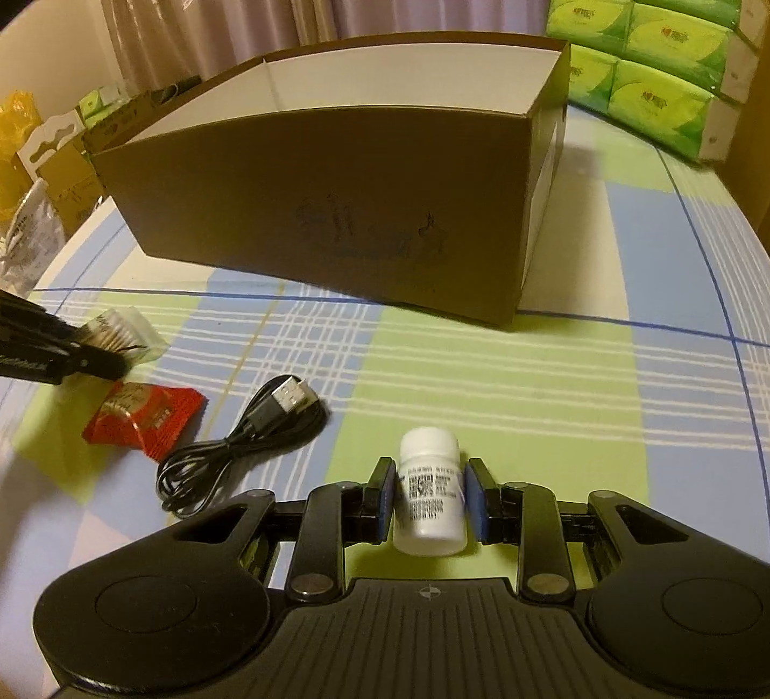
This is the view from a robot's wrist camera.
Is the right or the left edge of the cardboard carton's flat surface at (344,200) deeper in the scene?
The left edge.

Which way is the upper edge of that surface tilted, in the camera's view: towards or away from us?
Towards.

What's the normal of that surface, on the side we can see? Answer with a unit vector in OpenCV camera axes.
(-0.41, 0.77, -0.49)

